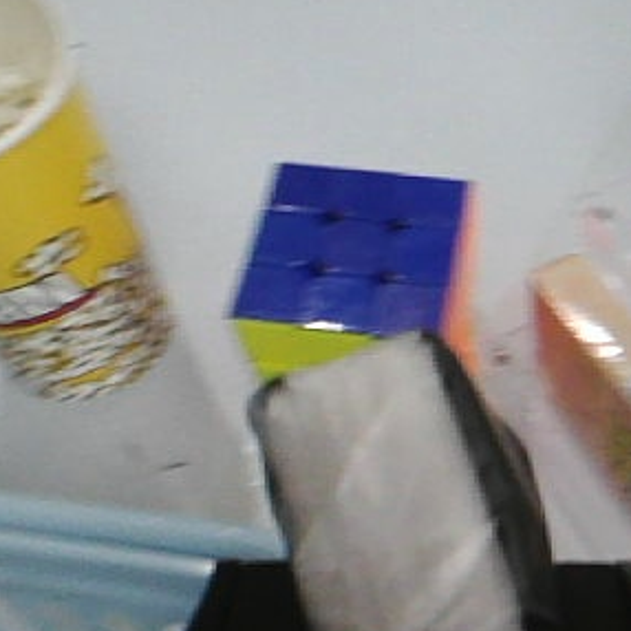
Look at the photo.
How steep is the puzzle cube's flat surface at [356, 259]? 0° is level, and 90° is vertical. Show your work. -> Normal (right, down, forward): [-0.15, -0.58, -0.80]
Up: [-0.14, -0.58, -0.80]
Result: 1°.
